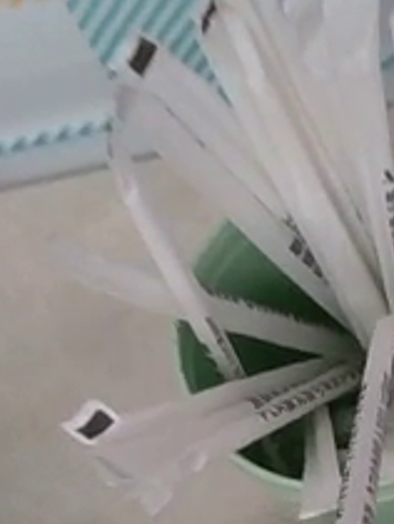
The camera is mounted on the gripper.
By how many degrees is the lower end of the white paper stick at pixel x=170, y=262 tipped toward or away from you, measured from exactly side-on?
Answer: 42° away
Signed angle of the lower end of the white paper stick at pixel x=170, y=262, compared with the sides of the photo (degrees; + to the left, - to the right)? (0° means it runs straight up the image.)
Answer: -29
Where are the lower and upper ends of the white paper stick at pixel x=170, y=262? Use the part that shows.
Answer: x=235, y=379 and x=101, y=137
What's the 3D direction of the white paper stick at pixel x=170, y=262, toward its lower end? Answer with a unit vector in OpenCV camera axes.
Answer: (0.34, 0.66, 0.66)
